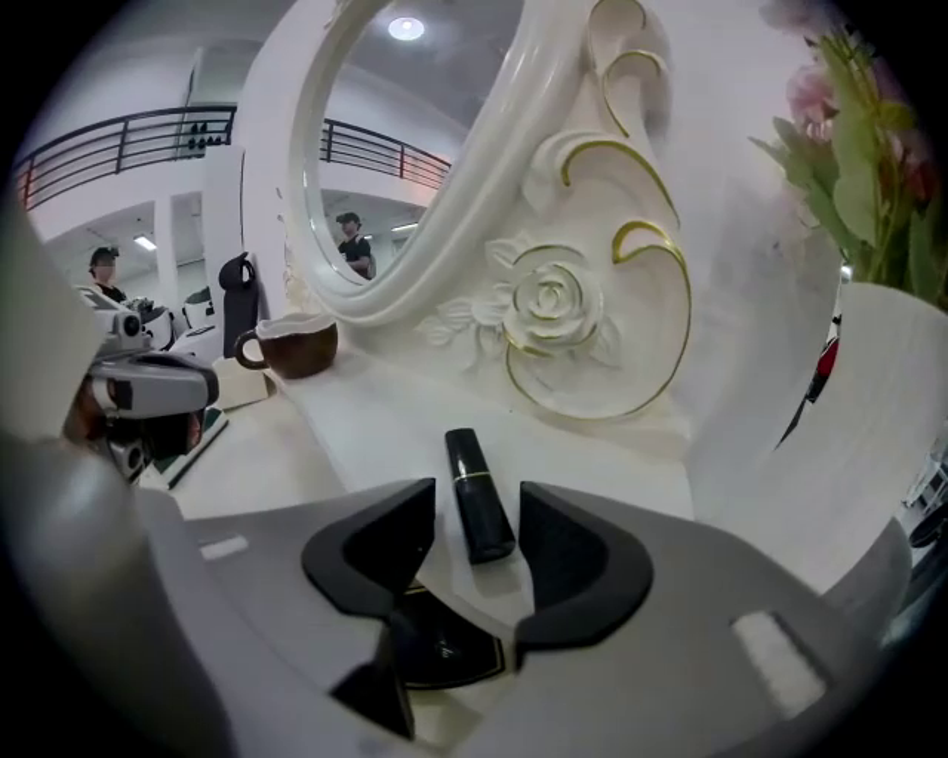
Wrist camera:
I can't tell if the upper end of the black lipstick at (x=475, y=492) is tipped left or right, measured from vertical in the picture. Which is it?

left

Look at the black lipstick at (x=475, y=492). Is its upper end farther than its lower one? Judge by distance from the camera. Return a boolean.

true

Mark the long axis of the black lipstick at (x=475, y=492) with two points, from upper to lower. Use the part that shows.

(x=458, y=428) and (x=495, y=561)

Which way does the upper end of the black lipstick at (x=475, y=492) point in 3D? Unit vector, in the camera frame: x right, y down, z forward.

(-0.22, -0.50, 0.84)

